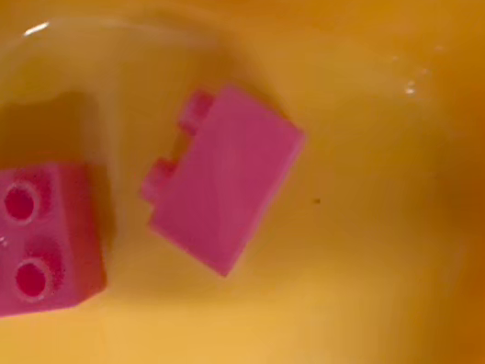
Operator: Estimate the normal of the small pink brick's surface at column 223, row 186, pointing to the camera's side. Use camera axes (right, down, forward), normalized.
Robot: [-0.09, 0.02, -1.00]
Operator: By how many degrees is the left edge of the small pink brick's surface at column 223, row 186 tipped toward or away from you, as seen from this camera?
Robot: away from me by 7°
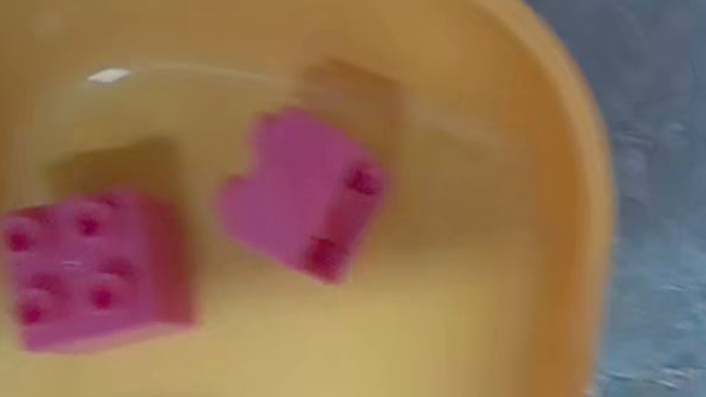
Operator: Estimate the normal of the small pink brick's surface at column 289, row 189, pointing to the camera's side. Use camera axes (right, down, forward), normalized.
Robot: [-0.27, -0.19, -0.94]
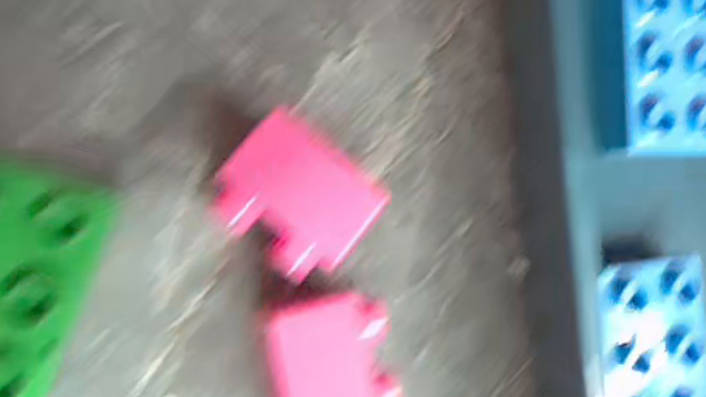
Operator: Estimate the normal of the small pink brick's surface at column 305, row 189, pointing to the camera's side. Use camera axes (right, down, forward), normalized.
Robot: [0.17, -0.04, -0.99]
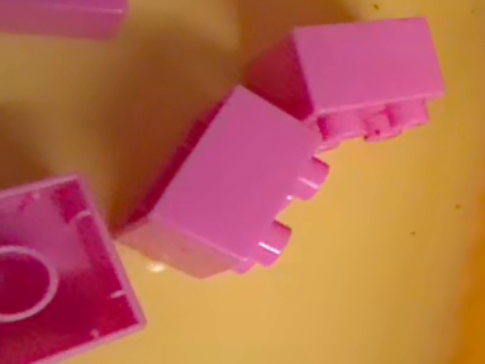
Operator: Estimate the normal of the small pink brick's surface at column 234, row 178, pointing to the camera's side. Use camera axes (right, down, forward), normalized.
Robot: [0.29, -0.16, -0.94]
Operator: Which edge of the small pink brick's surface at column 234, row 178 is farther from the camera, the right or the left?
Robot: the right edge
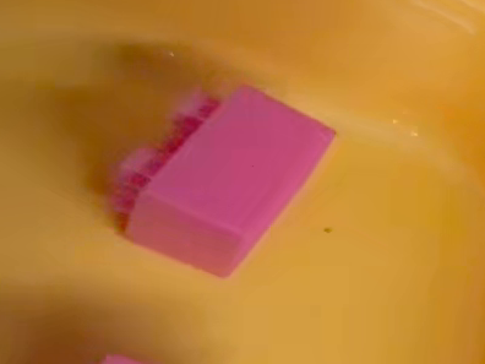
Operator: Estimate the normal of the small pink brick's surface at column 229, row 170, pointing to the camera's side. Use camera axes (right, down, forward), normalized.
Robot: [0.09, -0.33, -0.94]
